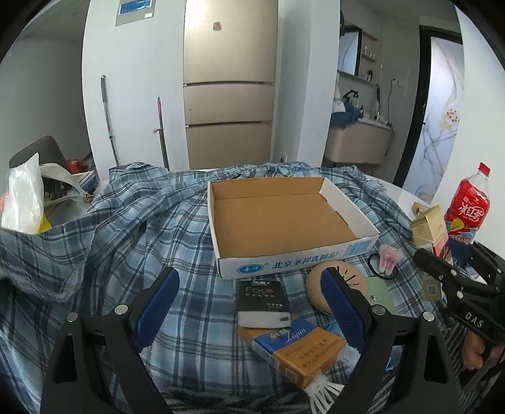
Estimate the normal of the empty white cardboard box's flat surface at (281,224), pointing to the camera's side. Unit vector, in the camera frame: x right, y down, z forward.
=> [0.07, -0.81, -0.59]
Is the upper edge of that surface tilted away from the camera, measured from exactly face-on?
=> Yes
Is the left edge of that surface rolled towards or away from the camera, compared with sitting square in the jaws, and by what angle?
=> 3° towards
